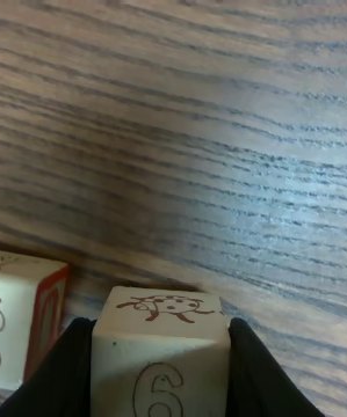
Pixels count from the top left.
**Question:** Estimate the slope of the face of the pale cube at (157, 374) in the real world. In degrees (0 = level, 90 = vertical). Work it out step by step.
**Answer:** Normal (right, down, forward): [0.02, 0.06, -1.00]
Up: [-0.01, 0.03, -1.00]
Result: 2°

